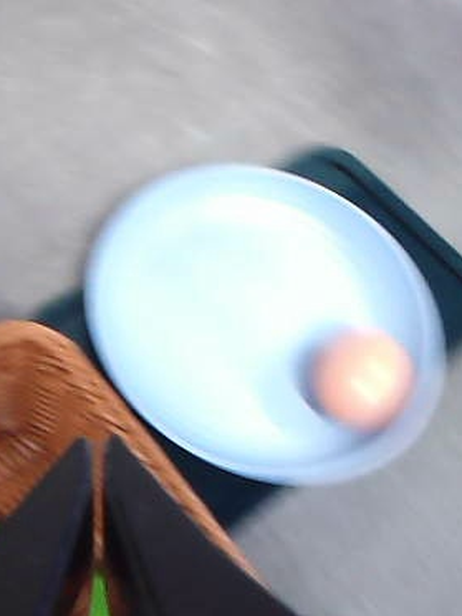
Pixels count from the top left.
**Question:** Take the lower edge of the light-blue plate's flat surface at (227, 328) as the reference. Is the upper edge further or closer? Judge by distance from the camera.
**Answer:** Further.

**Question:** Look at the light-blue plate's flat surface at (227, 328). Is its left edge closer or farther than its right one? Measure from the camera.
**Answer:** Closer.

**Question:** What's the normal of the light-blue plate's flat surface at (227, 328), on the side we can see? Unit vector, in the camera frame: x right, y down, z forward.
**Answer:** x=0.22, y=-0.47, z=-0.85

